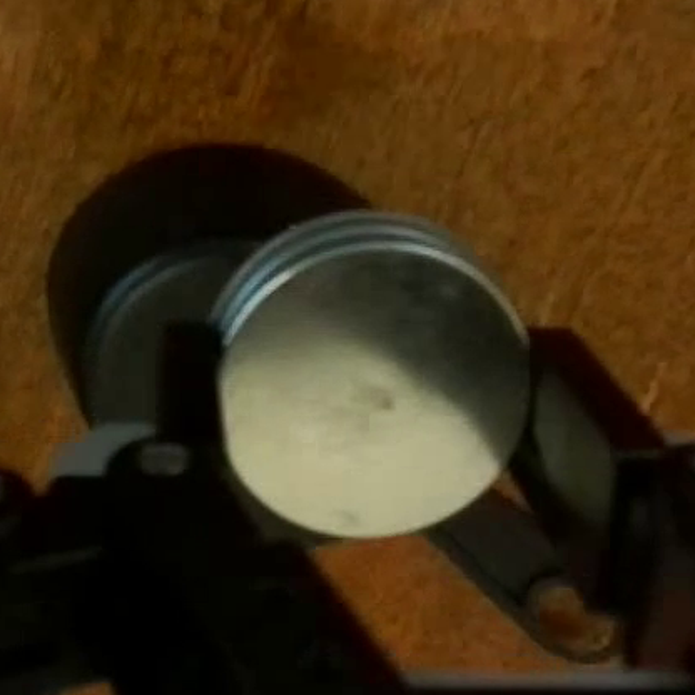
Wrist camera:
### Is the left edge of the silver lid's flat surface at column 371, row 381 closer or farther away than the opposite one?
Closer.

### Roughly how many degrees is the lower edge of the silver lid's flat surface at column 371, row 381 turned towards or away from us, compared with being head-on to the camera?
19° away from us.

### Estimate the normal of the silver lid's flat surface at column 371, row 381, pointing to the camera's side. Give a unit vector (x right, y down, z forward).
[0.14, 0.29, -0.94]

